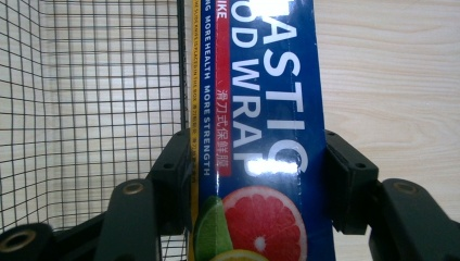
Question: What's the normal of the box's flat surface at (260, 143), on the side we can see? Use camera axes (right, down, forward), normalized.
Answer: (0.14, -0.23, -0.96)

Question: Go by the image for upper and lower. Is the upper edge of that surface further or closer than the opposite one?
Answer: further

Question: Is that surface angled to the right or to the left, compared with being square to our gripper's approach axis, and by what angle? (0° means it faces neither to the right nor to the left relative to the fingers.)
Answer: 10° to the right

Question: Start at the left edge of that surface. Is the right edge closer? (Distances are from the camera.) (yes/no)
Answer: no

